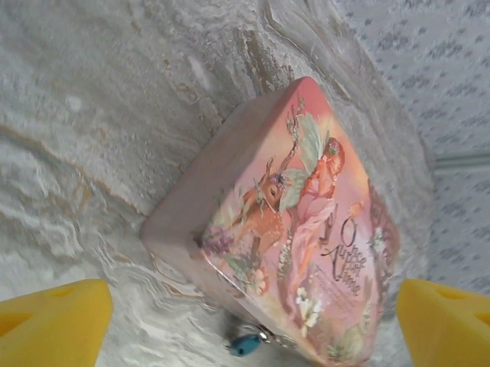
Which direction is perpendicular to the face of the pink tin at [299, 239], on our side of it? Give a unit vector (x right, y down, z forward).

[0.67, -0.05, -0.74]

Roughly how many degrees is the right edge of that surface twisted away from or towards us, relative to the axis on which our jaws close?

away from us by 43°

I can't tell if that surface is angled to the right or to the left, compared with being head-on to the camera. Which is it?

to the right

